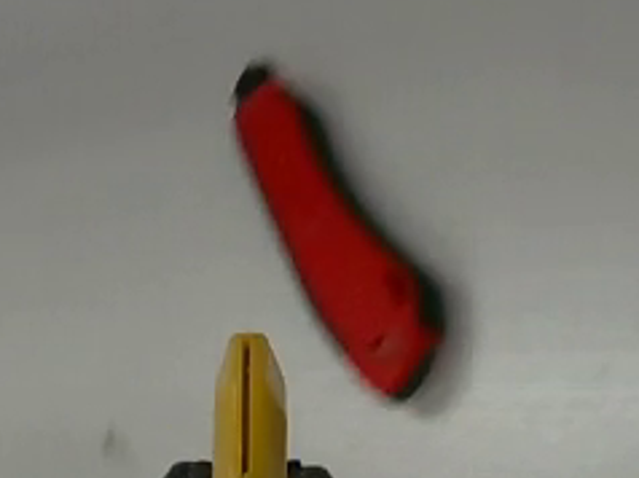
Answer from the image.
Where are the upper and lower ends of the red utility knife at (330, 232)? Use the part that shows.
(236, 74) and (422, 388)
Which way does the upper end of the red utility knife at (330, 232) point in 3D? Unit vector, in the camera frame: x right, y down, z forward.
(-0.41, -0.70, 0.59)
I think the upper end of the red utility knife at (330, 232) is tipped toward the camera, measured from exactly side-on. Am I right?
no
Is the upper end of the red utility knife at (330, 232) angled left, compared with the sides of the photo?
yes
